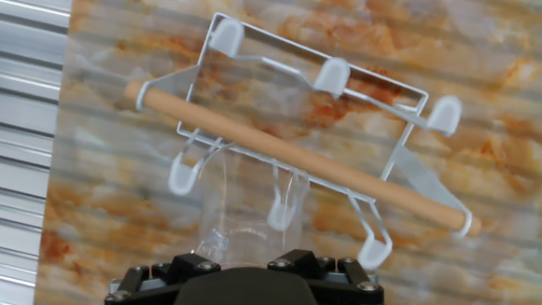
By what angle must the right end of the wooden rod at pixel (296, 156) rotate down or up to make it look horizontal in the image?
turn it 22° up
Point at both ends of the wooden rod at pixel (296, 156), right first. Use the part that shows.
(464, 223) and (143, 96)
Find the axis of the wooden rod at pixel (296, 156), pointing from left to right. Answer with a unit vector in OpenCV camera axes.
x=0.93, y=0.37, z=0.07
